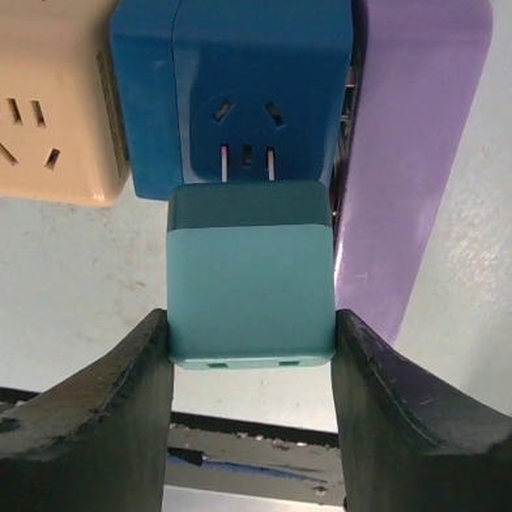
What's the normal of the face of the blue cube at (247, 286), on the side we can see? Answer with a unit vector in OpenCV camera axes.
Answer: [-0.01, -0.15, -0.99]
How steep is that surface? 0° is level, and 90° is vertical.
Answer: 57 deg
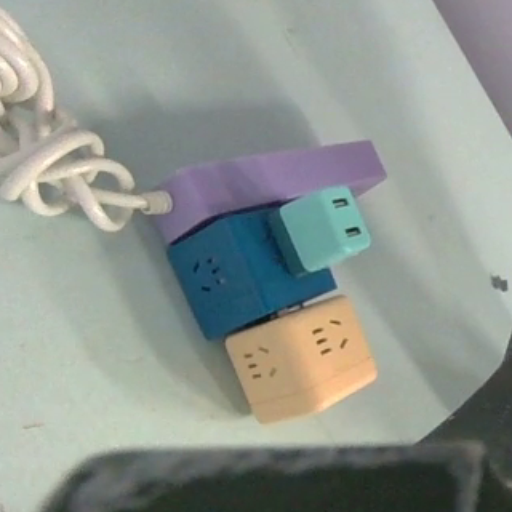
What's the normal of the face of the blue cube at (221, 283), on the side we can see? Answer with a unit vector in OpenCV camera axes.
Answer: [-0.71, 0.21, -0.67]
